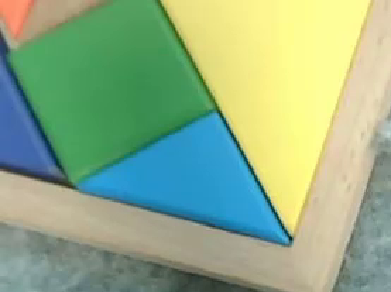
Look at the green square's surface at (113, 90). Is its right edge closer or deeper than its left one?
Closer.

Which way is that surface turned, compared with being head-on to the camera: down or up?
Up.

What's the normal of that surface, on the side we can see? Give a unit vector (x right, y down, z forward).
[-0.34, -0.41, -0.84]

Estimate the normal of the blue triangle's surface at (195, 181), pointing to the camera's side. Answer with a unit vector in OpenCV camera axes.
[-0.34, -0.41, -0.85]

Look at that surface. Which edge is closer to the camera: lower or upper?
The lower edge.

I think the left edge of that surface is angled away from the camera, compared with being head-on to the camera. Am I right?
Yes.

